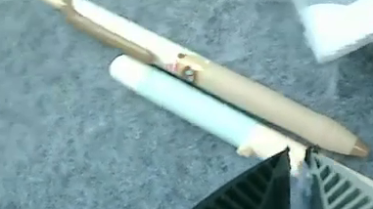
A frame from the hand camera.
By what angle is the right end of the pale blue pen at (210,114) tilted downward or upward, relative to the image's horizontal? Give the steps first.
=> Ends: right (302,163); left (111,62)
Result: Down by 28°
